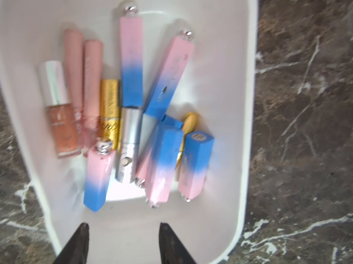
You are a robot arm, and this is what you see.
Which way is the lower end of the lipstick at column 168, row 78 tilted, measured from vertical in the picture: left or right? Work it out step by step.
Ends: lower column 153, row 117; upper column 186, row 29
Result: left
